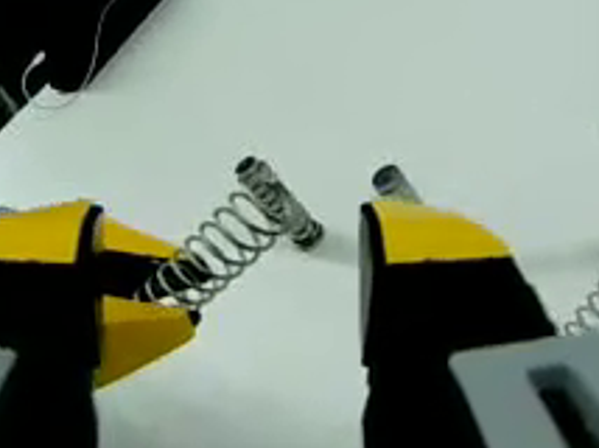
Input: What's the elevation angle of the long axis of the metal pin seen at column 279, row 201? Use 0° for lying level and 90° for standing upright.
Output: 90°
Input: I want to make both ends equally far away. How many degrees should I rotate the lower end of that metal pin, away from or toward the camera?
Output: turn it 37° toward the camera
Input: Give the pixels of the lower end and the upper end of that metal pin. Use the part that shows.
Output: column 317, row 243 and column 242, row 159
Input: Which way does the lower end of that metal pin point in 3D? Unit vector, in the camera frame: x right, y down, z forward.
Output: [0.51, 0.58, 0.63]
